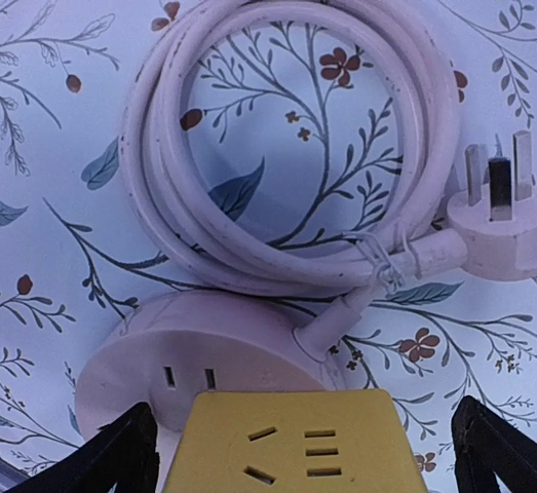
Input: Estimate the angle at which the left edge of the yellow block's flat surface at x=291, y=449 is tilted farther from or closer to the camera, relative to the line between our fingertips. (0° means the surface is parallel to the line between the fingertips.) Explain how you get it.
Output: Normal (right, down, forward): x=-0.02, y=-0.97, z=-0.23
Line between the fingertips: x=1.00, y=-0.02, z=-0.10
Result: 1 degree closer.
